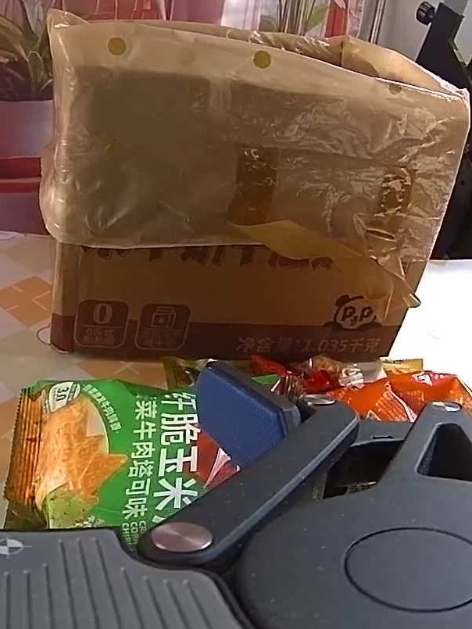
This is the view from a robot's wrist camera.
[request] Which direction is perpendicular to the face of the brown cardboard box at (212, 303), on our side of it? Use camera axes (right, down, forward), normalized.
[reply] (0.23, 0.61, -0.76)
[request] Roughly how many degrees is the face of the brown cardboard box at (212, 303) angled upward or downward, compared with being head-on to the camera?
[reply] down by 37 degrees
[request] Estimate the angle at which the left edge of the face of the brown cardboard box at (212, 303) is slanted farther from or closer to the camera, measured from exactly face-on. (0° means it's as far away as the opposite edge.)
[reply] closer by 14 degrees
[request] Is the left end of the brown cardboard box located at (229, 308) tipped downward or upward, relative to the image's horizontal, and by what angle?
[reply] up by 3 degrees
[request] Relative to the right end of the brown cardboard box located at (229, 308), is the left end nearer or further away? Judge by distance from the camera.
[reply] nearer
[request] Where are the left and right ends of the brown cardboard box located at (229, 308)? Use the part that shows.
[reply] (51, 296) and (405, 315)
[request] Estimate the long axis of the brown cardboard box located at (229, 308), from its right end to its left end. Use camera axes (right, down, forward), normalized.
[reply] (-0.94, -0.06, -0.34)
